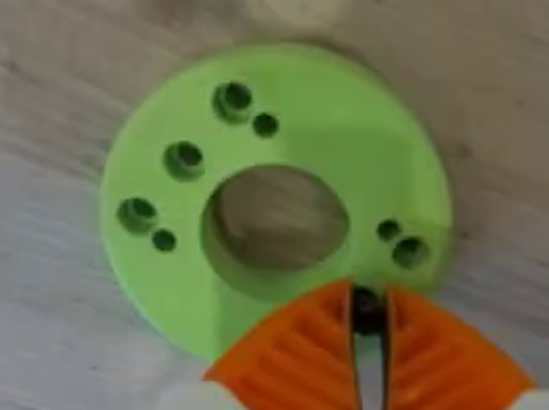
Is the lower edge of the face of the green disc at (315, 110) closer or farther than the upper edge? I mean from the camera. farther
